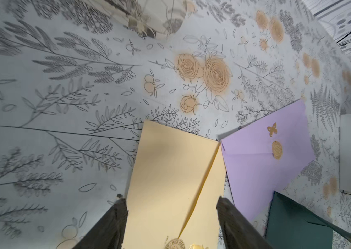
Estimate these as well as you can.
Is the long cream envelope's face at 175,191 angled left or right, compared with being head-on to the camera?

right

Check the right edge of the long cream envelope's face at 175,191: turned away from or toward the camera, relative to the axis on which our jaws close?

away

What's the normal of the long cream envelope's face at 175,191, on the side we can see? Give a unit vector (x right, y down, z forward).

[0.47, -0.07, -0.88]

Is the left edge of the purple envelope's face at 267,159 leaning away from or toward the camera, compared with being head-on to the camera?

toward

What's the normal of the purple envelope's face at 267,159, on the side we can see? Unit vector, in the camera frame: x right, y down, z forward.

[0.48, -0.06, -0.87]

